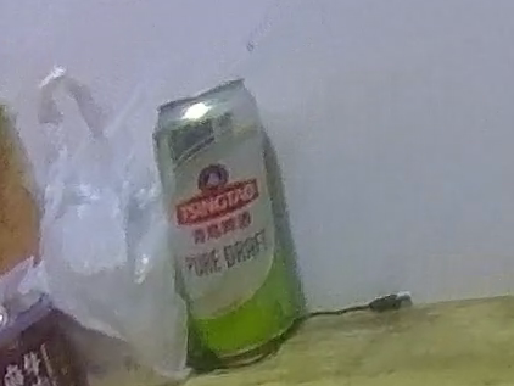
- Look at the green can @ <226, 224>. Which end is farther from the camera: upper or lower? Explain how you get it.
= Ends: lower <257, 359>; upper <203, 90>
Axis, upper to lower (right, down, forward): [0.24, 0.96, 0.14]
Result: the lower end
